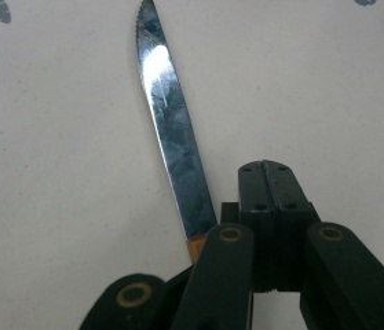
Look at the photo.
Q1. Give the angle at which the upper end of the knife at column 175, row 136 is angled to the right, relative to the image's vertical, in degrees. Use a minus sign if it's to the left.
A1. -16

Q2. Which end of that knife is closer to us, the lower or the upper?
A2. the lower end

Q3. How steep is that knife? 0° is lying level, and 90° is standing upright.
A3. 1 deg

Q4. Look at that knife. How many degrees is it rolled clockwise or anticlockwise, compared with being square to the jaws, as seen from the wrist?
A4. anticlockwise by 19 deg

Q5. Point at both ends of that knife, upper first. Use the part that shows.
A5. column 138, row 1 and column 209, row 257

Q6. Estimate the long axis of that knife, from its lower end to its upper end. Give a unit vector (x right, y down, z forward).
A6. [-0.26, -0.94, 0.21]

